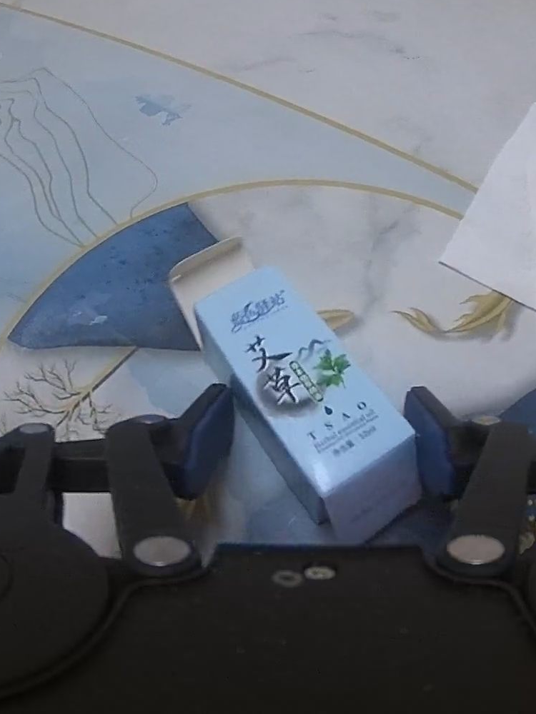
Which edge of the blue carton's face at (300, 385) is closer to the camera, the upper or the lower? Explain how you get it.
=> Normal (right, down, forward): (-0.11, -0.51, -0.85)
Result: the lower edge
